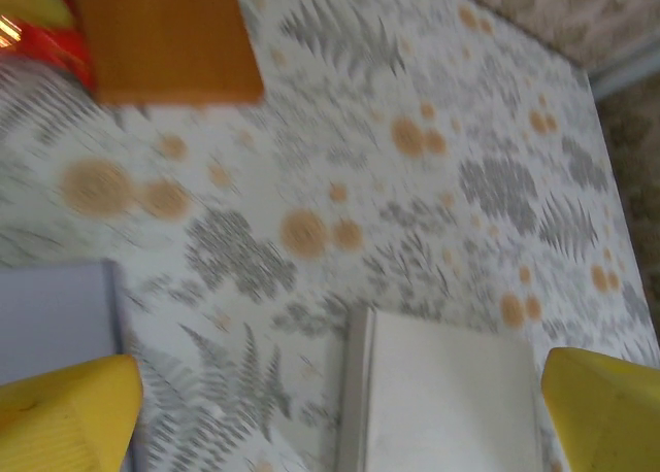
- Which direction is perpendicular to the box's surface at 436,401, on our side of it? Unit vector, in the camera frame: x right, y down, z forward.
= (0.52, -0.23, -0.82)
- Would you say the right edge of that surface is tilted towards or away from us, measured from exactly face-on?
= Away.
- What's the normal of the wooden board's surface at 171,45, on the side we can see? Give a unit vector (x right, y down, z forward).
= (0.53, -0.24, -0.82)
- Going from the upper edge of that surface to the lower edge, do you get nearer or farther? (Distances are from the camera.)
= Nearer.
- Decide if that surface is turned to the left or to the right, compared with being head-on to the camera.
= Right.
